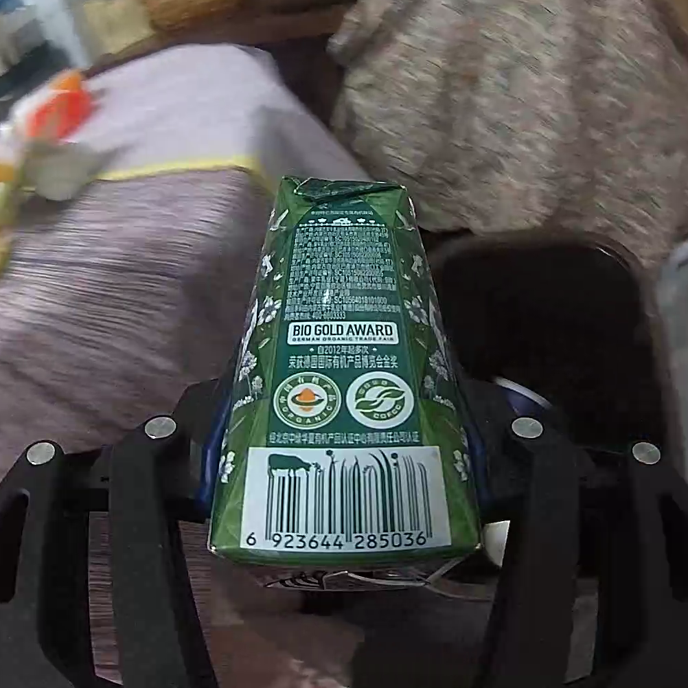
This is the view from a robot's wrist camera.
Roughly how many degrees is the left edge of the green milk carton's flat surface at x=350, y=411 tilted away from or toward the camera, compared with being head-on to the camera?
toward the camera by 1 degree
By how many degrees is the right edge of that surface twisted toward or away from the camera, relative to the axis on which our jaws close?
0 degrees
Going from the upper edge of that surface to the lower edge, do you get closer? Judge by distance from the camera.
yep
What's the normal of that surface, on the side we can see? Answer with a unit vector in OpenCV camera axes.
(0.00, -0.57, -0.82)
